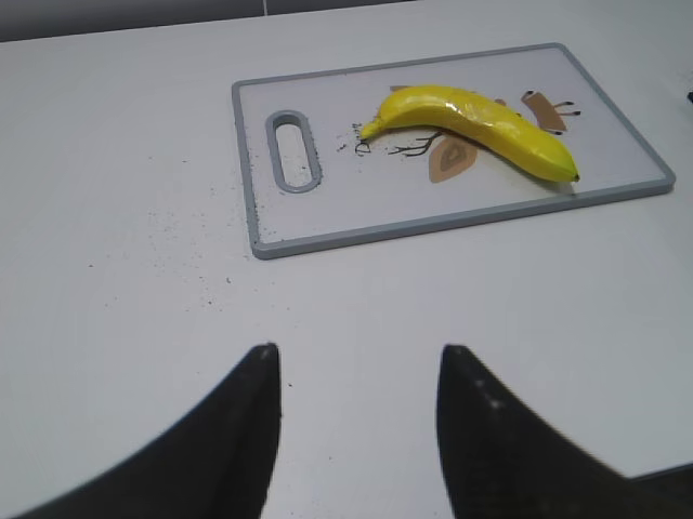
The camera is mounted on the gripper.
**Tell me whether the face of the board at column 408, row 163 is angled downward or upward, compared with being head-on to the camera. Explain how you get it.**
Normal (right, down, forward): (-0.03, -0.60, -0.80)
Result: up

